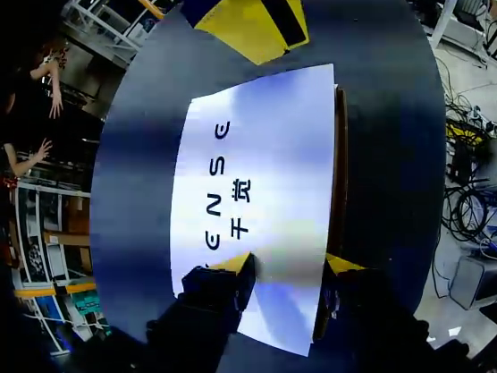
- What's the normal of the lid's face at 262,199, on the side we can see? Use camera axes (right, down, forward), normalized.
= [-0.59, -0.10, -0.80]
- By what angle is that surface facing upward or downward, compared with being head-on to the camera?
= 3 deg upward
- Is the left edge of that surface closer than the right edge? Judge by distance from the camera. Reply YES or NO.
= NO
